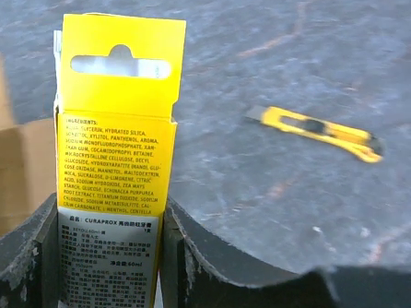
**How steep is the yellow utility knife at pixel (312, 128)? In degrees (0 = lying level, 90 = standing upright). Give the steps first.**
Ends: right (386, 150); left (248, 109)
Axis, left to right (right, down, forward): x=0.95, y=0.31, z=0.04
Up: x=0.12, y=-0.25, z=-0.96
Result: 0 deg

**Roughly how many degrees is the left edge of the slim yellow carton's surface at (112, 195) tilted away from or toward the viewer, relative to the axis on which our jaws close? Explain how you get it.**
Normal (right, down, forward): x=0.18, y=0.19, z=-0.96
Line between the fingertips: x=0.97, y=-0.01, z=0.25
Result: 4 deg away from the viewer

